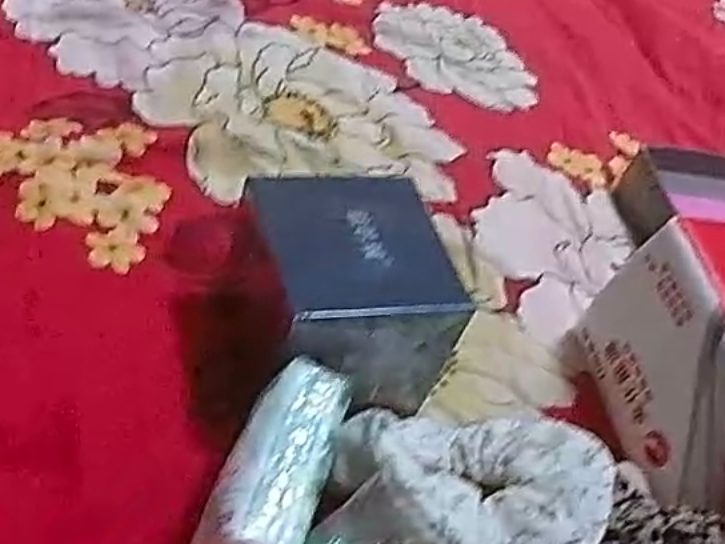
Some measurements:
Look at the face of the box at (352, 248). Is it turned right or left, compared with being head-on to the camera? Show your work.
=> Normal (right, down, forward): (0.28, -0.66, -0.70)
Result: Right.
